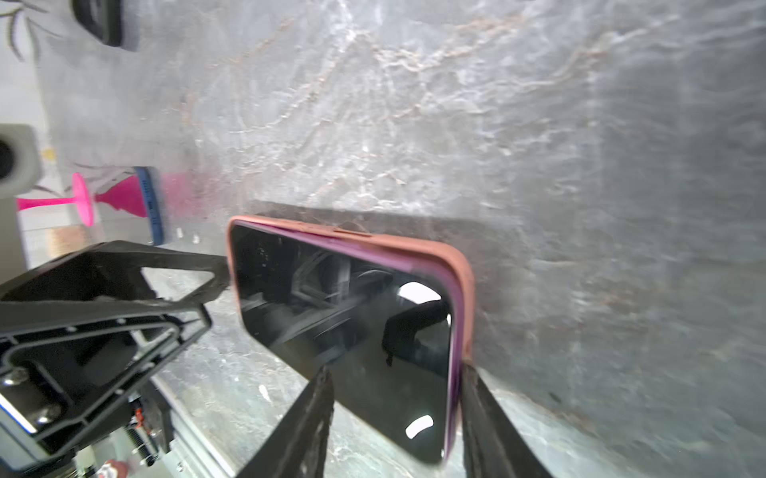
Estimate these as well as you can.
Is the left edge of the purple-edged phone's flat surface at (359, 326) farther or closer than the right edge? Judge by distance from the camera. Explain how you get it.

Normal (right, down, forward): [-0.57, 0.23, -0.79]
Result: farther

